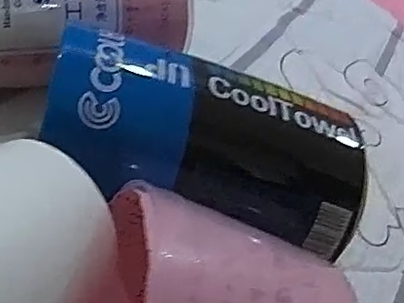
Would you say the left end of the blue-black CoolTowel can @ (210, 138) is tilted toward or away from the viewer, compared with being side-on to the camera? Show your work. Ends: left (47, 85); right (366, 203)
Axis, right to left (right, down, forward): [-0.92, -0.31, -0.26]
Result: Toward the viewer
